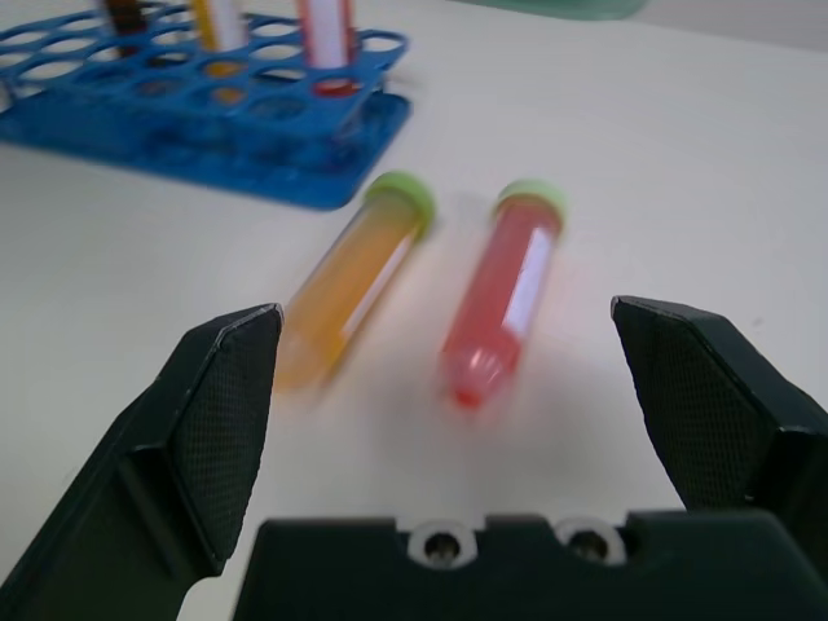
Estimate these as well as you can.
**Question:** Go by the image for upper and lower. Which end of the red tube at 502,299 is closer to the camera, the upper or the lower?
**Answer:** lower

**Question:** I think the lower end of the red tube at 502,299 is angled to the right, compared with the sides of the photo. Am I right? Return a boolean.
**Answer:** false

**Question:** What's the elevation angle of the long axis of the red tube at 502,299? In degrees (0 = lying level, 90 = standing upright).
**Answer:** 3°

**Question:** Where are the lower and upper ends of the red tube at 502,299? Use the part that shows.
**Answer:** 461,407 and 544,188

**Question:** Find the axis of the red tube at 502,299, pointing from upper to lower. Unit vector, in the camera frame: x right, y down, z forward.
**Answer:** (-0.37, 0.72, -0.59)

